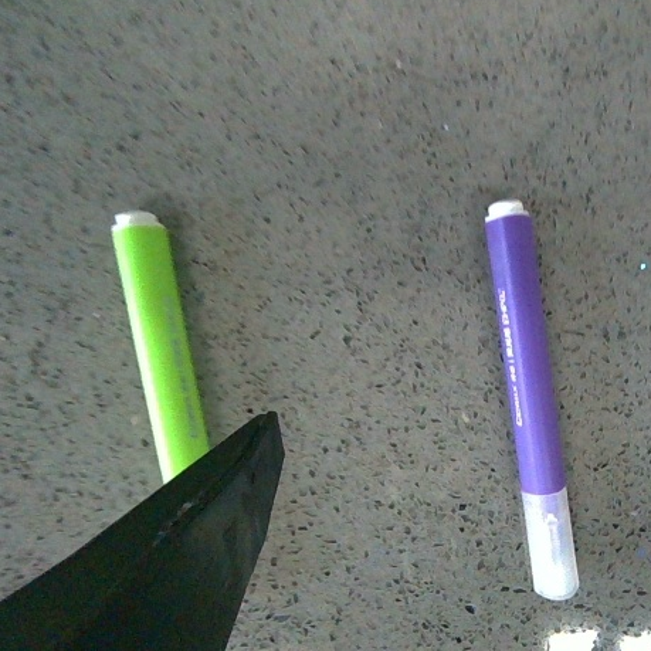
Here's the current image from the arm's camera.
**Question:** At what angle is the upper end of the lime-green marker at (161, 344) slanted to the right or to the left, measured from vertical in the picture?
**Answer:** Left by 11 deg.

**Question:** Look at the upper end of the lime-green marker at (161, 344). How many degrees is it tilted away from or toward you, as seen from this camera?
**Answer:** Away by 3 deg.

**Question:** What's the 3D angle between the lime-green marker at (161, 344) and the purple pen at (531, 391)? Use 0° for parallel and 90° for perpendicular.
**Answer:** 3 deg.

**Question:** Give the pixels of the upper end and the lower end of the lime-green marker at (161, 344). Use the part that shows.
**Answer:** (135, 211) and (187, 475)

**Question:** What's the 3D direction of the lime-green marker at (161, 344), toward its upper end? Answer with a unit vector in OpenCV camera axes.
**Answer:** x=-0.19, y=-0.98, z=0.03

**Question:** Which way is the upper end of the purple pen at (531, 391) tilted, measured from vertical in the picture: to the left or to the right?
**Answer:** Left.

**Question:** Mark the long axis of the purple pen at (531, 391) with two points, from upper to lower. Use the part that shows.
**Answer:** (503, 200) and (561, 599)

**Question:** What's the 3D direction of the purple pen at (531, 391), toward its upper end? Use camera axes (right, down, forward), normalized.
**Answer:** x=-0.14, y=-0.99, z=0.03

